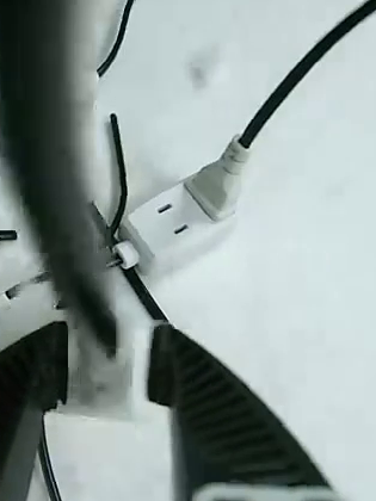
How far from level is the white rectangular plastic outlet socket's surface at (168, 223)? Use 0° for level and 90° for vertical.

2°

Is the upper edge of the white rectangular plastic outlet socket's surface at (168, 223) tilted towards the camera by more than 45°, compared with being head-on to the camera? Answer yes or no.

no

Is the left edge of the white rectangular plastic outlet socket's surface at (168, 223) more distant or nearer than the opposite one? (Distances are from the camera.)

nearer

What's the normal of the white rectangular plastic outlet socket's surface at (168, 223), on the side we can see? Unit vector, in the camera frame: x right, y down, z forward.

[0.22, -0.39, -0.90]

